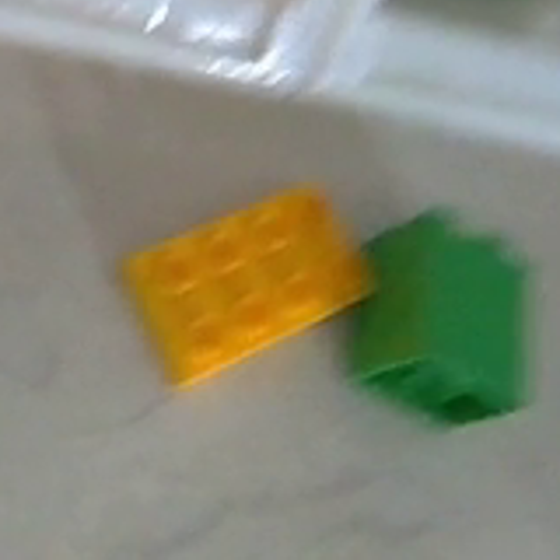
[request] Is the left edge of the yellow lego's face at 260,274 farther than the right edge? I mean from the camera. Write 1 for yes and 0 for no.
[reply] 0
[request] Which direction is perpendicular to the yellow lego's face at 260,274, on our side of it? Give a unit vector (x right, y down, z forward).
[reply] x=0.51, y=-0.29, z=-0.81
